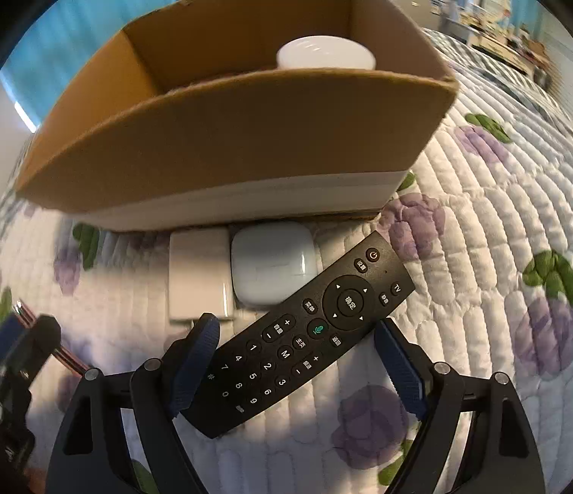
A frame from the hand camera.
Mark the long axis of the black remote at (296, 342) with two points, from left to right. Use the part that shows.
(185, 418) and (399, 253)
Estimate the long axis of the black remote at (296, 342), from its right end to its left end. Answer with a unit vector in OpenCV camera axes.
(-0.79, 0.60, -0.16)
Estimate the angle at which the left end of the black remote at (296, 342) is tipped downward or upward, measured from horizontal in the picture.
38° down
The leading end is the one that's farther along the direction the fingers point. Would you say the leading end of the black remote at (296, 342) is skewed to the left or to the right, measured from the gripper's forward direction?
Right
